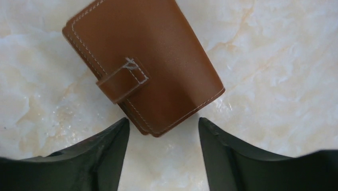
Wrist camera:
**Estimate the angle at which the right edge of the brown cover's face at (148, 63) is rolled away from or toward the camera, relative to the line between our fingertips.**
6 deg away

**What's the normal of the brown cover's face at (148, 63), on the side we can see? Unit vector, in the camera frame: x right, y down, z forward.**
[0.11, 0.15, -0.98]

